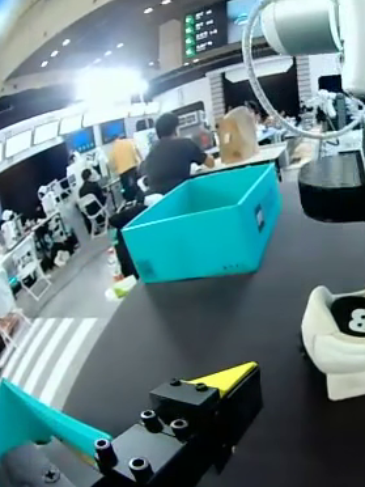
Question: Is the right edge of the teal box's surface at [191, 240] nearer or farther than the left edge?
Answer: nearer

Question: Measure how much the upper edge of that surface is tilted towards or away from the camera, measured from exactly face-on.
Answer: towards by 31°

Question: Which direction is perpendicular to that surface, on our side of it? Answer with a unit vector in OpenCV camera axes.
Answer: x=-0.41, y=0.49, z=-0.77

